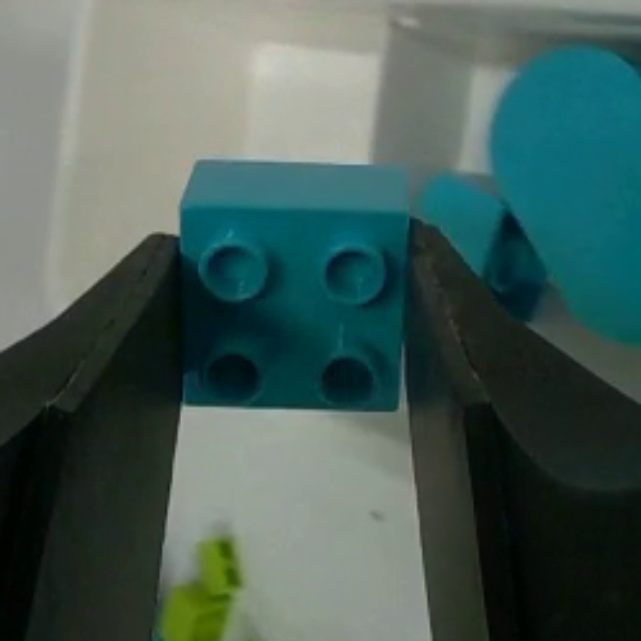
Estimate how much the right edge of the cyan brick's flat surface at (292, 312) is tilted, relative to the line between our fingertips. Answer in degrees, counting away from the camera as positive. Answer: 1
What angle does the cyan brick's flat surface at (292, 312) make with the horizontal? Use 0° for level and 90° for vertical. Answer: 46 degrees
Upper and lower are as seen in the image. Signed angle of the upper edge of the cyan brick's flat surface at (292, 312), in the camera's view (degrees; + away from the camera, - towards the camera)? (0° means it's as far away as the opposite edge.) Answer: -26
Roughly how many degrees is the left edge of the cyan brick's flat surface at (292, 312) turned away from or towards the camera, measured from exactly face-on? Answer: away by 1 degree
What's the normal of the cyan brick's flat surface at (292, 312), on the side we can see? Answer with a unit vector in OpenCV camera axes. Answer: (0.00, 0.44, -0.90)
